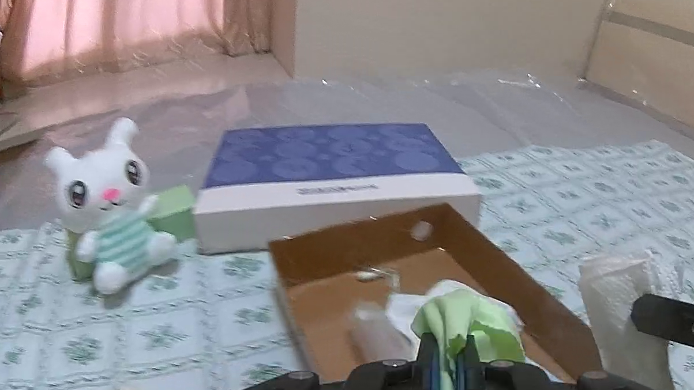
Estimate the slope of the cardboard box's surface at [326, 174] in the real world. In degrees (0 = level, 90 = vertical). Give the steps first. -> Normal (right, down, forward): x=0.00, y=-0.87, z=-0.49
Up: x=-0.01, y=-0.88, z=-0.47
Result: 1 degree
